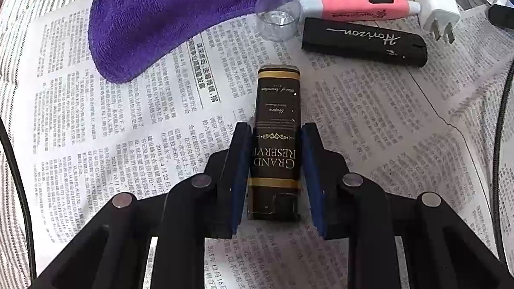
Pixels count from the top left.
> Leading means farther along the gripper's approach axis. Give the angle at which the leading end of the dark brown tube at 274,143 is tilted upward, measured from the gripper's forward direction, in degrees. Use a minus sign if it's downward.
42
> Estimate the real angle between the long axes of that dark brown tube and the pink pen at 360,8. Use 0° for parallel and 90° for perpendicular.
82 degrees.
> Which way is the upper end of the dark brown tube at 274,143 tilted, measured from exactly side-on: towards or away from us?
Away.
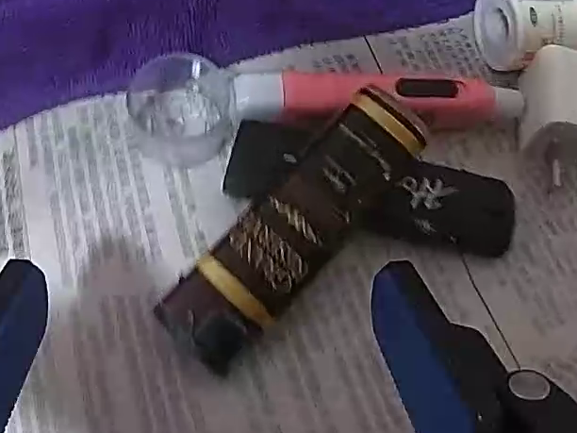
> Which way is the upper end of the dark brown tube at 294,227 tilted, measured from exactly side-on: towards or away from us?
Away.
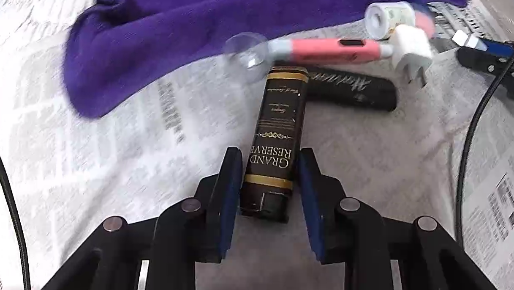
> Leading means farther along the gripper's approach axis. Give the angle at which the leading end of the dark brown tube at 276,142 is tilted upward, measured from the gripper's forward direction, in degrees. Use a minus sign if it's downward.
44
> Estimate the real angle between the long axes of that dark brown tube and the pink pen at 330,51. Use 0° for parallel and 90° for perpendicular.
75 degrees.
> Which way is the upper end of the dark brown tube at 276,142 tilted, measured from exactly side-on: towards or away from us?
Away.
